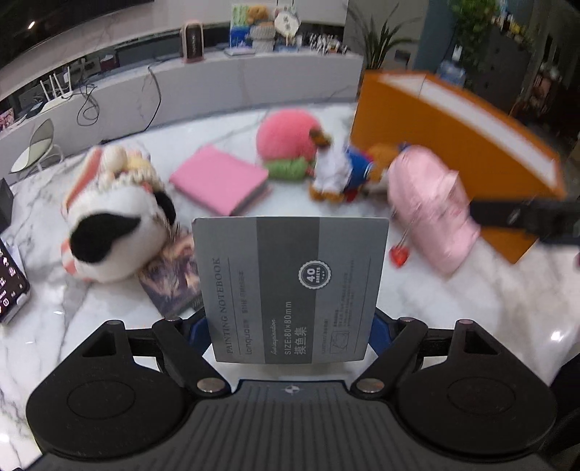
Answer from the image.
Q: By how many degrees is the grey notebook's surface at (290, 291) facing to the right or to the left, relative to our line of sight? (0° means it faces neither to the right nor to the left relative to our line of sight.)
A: 1 deg to the right
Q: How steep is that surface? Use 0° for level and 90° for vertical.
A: 57 deg
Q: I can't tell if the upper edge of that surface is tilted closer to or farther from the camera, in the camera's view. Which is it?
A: closer to the camera
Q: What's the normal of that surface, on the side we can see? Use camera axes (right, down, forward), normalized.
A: x=0.02, y=0.28, z=-0.96
